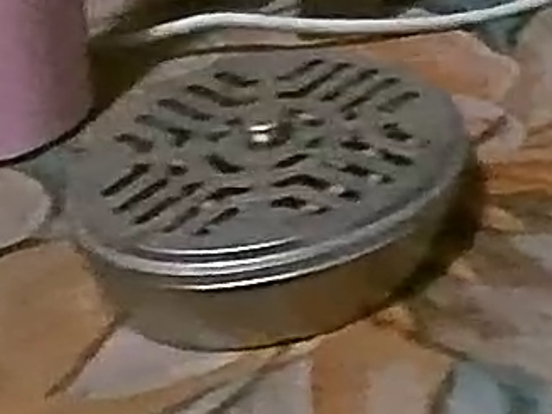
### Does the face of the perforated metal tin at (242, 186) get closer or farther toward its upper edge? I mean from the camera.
Farther

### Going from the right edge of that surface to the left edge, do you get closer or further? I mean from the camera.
Further

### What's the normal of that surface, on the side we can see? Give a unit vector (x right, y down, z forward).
x=-0.10, y=-0.82, z=-0.56

